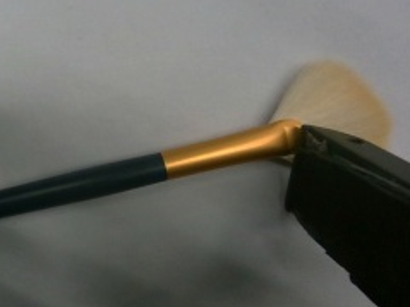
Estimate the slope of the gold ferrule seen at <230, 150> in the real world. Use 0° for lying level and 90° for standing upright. 1 degree
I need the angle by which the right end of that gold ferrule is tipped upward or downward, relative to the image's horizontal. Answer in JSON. {"direction": "up", "degrees": 13}
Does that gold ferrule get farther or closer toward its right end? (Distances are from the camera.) farther
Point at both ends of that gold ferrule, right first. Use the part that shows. <303, 132> and <164, 165>
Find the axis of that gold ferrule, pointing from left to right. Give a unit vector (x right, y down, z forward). x=0.93, y=-0.25, z=0.27
